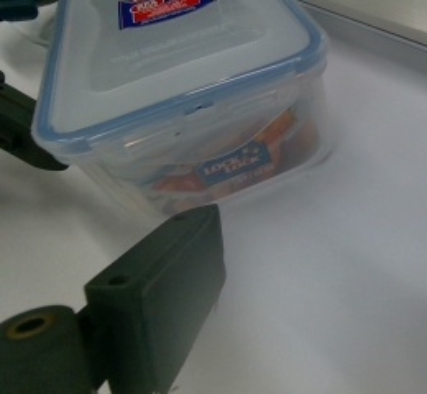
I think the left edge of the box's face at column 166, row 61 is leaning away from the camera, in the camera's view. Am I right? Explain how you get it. Normal (right, down, forward): [-0.39, -0.57, -0.72]
Result: yes
